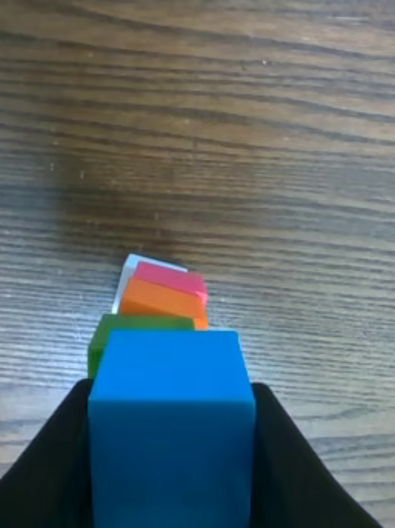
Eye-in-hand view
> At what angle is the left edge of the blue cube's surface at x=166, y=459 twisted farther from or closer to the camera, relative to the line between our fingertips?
Closer to the camera by 2 degrees.
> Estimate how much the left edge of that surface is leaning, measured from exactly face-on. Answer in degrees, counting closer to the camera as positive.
1
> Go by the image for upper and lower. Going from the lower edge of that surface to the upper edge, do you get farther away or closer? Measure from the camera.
Closer.
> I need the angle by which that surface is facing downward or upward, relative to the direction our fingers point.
Upward by 19 degrees.
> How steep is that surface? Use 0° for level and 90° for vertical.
2 degrees.
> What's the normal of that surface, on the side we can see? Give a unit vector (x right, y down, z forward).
[0.08, 0.18, -0.98]
